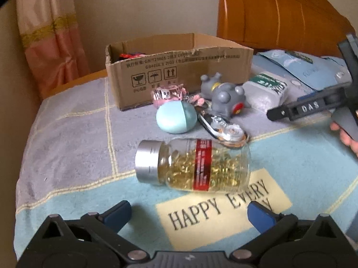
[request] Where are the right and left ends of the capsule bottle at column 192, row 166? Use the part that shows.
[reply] column 250, row 171 and column 134, row 160
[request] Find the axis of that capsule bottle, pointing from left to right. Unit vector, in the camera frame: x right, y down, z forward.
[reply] (0.99, 0.08, -0.08)
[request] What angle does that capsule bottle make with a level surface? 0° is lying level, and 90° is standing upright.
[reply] 2°
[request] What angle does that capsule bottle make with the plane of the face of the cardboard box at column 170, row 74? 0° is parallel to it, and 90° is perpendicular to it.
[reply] 30°
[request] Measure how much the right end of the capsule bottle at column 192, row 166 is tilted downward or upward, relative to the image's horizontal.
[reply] 5° downward
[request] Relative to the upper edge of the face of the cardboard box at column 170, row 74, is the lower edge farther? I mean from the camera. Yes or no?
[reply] yes
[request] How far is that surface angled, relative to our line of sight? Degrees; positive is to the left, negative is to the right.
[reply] -22
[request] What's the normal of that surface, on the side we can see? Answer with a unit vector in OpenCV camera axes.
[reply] (0.39, 0.57, -0.72)
